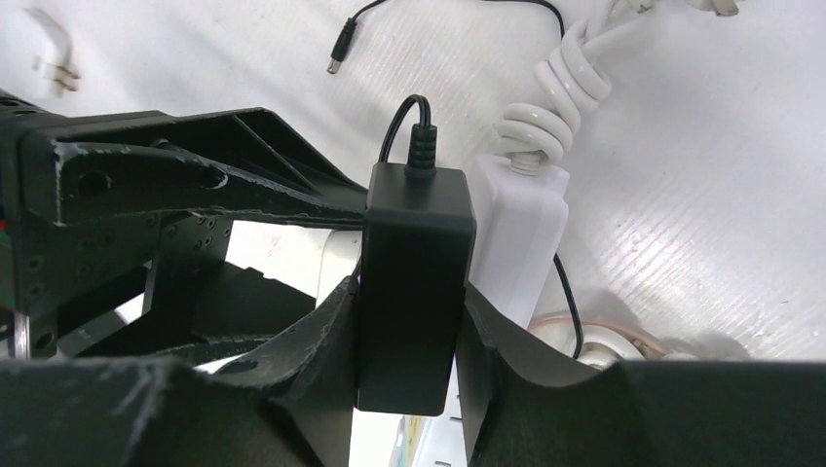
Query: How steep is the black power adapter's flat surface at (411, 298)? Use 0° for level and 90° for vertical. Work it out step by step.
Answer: Normal (right, down, forward): x=-0.02, y=0.35, z=-0.94
Up: x=-0.38, y=0.22, z=-0.90
Result: 22 deg
